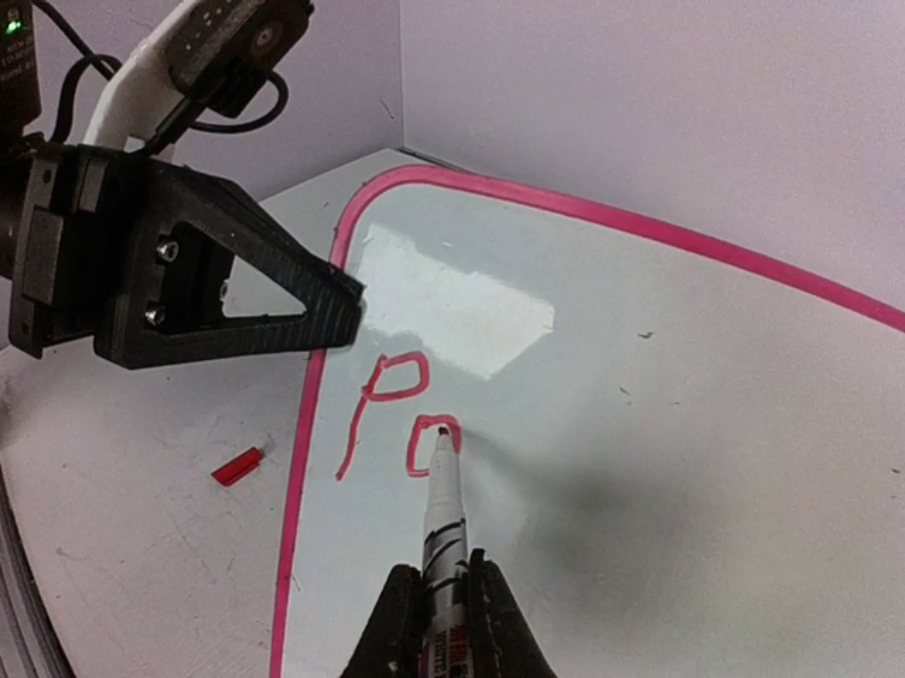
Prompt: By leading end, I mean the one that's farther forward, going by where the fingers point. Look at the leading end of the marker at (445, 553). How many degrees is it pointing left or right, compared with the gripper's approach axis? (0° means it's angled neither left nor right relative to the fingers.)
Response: 1 degree right.

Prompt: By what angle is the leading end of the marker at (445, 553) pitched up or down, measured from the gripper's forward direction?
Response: 6 degrees down.

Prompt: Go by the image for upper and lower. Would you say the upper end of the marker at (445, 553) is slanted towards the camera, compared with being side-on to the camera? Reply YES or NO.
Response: NO

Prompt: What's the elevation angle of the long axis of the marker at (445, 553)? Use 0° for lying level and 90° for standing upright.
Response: 23 degrees.

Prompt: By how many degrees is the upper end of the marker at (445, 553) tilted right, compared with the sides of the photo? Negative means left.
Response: 0

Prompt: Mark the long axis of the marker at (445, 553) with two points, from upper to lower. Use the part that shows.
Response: (445, 428) and (445, 677)

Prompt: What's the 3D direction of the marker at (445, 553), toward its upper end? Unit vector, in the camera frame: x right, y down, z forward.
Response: (-0.01, -0.35, 0.94)

